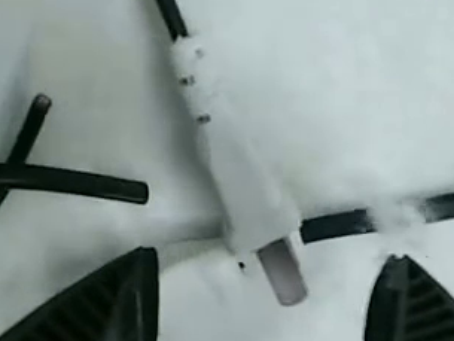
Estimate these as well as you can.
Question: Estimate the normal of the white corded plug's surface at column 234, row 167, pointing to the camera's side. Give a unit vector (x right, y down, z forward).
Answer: (-0.01, 0.48, -0.88)

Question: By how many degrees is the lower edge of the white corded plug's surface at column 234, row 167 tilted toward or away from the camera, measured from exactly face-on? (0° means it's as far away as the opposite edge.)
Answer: Away by 28°

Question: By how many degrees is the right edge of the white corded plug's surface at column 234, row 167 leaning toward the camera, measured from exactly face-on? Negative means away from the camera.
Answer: 0

